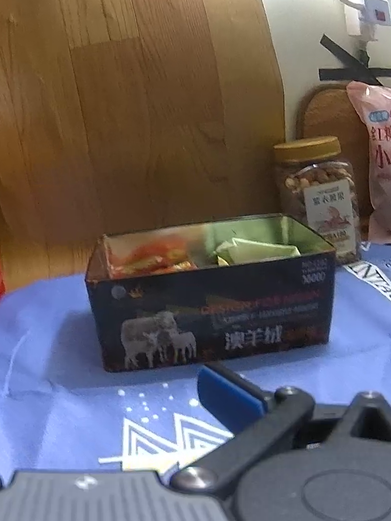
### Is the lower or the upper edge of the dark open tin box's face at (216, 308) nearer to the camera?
upper

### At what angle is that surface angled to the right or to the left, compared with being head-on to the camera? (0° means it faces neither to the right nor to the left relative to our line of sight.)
12° right

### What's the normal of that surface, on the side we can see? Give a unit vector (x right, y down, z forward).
[0.14, 0.34, -0.93]

